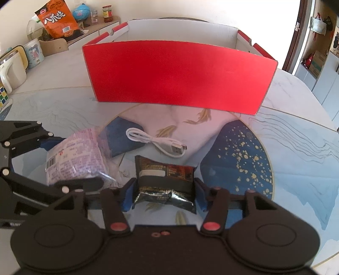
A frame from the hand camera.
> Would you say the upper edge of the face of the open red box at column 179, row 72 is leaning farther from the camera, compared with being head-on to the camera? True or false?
false
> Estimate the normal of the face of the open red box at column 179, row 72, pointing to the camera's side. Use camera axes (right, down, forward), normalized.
[-0.10, 0.80, -0.59]
